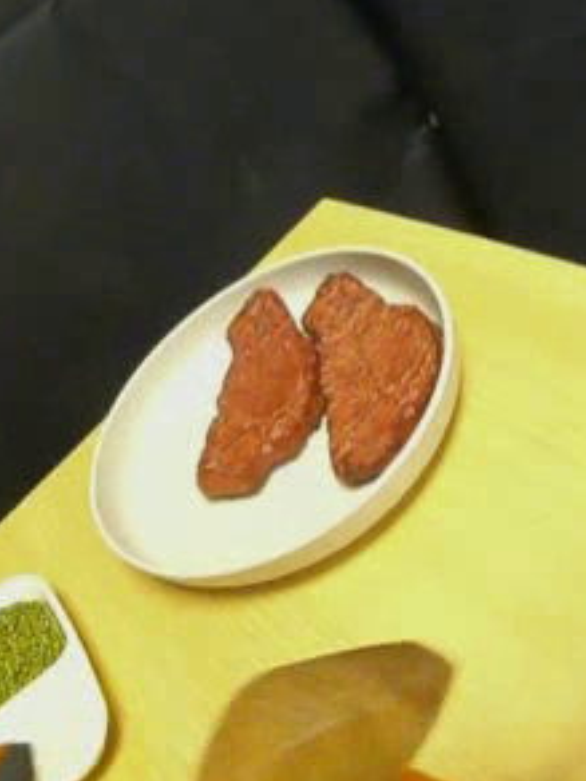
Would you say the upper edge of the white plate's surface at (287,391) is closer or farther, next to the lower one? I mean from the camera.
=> farther
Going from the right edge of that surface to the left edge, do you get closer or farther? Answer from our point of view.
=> farther
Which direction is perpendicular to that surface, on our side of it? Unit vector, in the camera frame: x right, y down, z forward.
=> (-0.59, -0.51, -0.63)
